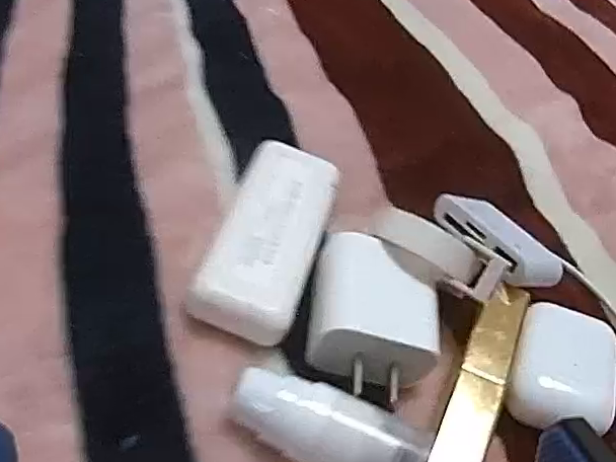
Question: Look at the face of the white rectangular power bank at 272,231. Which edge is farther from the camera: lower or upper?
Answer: Upper

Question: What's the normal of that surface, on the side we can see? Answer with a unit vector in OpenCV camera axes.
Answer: [0.22, -0.64, -0.74]

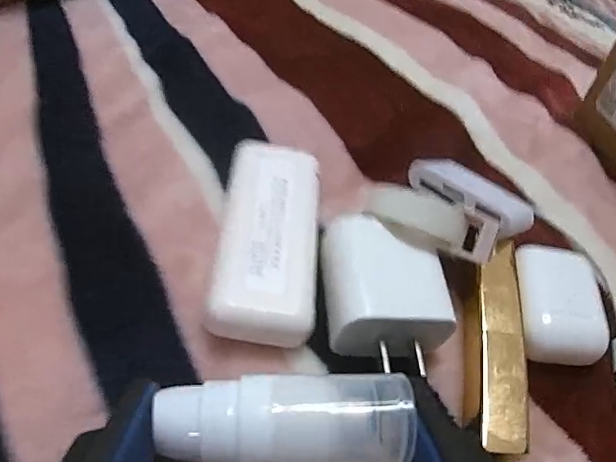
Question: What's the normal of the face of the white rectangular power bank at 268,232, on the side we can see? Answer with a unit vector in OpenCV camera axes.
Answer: [0.16, -0.63, -0.76]

